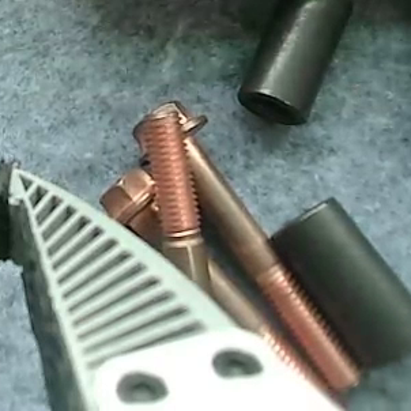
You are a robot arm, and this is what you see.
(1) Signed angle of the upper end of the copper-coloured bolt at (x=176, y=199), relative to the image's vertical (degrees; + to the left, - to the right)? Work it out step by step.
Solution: Ends: upper (x=156, y=112); lower (x=197, y=292)
Result: 13
